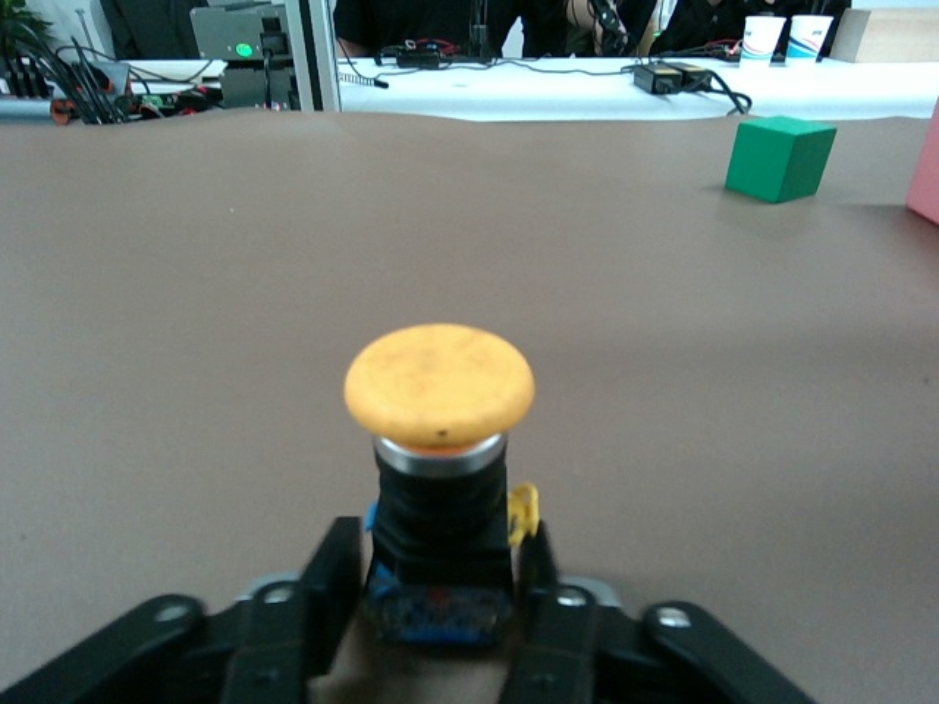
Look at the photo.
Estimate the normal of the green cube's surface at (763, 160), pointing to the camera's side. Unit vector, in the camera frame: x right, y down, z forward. x=-0.87, y=0.27, z=-0.41
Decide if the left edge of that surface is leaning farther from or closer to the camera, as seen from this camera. Farther.
